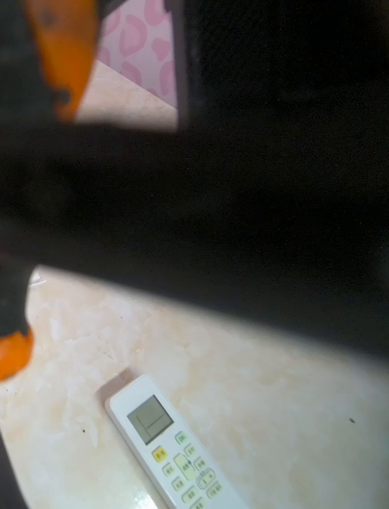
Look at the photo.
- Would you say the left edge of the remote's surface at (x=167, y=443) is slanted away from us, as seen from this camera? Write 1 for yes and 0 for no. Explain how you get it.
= Normal (right, down, forward): x=0.54, y=-0.49, z=-0.69
Result: 0
